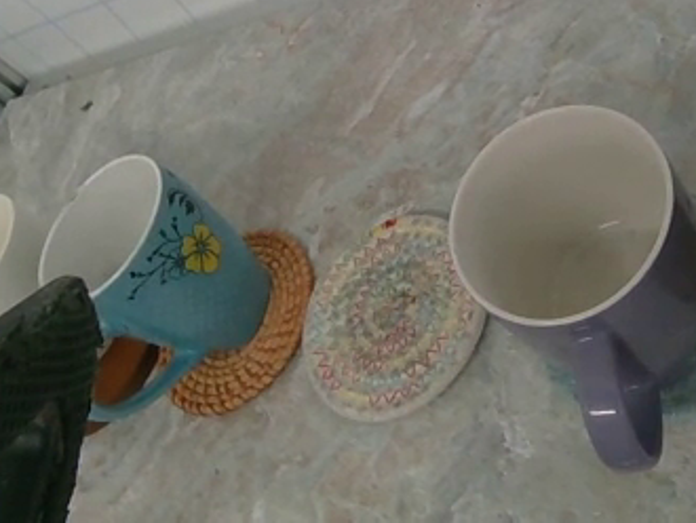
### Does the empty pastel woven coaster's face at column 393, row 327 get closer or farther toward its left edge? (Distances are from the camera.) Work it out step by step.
Normal (right, down, forward): x=-0.56, y=-0.43, z=-0.71
Result: farther

